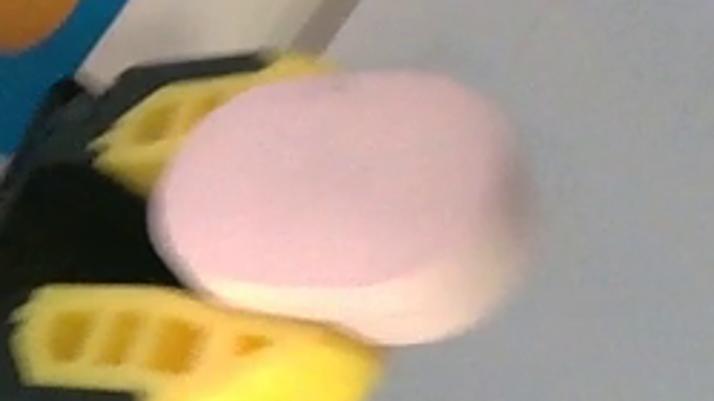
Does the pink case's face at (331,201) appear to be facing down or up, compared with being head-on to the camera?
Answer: Up.
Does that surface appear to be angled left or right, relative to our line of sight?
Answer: Left.
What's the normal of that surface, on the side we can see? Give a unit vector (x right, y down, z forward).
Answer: (-0.34, -0.44, -0.83)
